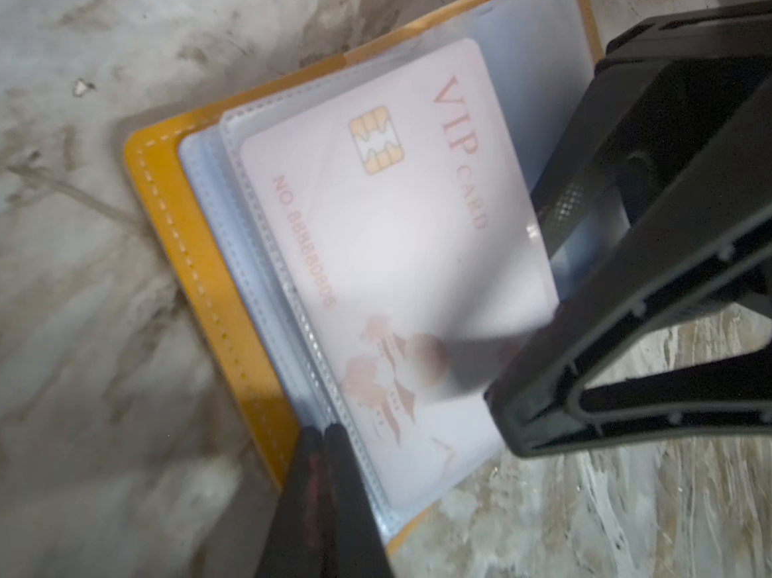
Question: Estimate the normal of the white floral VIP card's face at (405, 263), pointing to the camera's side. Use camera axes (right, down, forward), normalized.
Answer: x=0.37, y=0.28, z=-0.89

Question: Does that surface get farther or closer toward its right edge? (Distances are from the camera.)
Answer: Farther.

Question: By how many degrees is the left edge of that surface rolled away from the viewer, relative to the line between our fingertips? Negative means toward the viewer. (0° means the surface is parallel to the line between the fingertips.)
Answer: -13

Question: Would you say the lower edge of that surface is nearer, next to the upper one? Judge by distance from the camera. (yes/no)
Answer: No.

